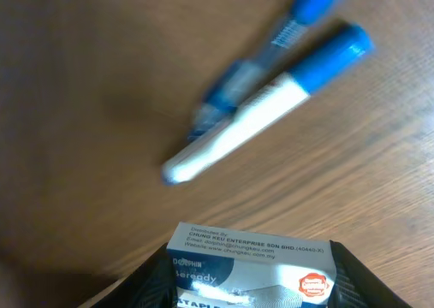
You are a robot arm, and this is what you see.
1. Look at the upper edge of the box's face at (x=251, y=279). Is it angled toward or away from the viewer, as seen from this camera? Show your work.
Normal (right, down, forward): (-0.21, 0.36, -0.91)
Result: Toward
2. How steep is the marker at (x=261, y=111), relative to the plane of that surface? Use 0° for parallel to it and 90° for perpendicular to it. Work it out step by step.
Ends: left (x=164, y=181); right (x=367, y=35)
Axis, right to left (right, down, forward): (-0.73, 0.52, 0.44)
Other normal: (-0.21, 0.36, -0.91)
Result: 4°
